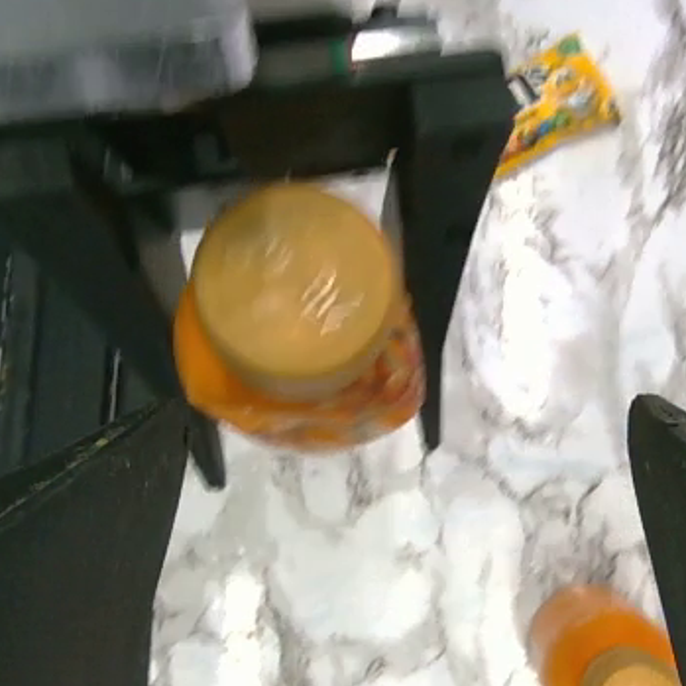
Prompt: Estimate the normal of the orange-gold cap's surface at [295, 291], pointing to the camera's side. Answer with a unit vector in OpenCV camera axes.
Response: x=-0.02, y=-0.17, z=-0.99

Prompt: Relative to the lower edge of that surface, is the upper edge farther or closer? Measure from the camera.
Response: farther

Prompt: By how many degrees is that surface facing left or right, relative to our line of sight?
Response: 4° left

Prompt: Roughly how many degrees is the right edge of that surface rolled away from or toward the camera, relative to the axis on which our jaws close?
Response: 6° away

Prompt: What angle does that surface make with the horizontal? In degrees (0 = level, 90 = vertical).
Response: 6°

